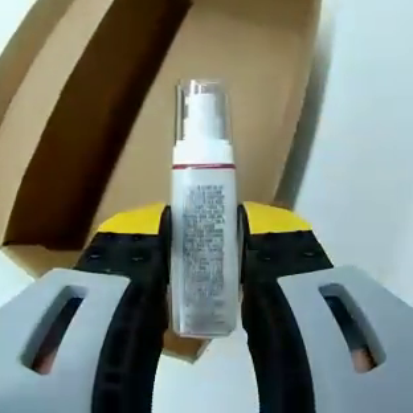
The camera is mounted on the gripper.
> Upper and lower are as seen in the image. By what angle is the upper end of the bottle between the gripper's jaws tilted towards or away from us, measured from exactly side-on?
7° away from us
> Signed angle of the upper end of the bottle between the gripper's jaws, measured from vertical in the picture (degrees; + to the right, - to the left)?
0
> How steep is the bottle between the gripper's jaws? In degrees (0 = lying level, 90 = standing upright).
7°
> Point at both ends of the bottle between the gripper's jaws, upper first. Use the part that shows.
column 202, row 79 and column 203, row 337
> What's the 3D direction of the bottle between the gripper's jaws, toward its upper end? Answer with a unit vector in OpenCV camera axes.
(-0.01, -0.99, 0.10)
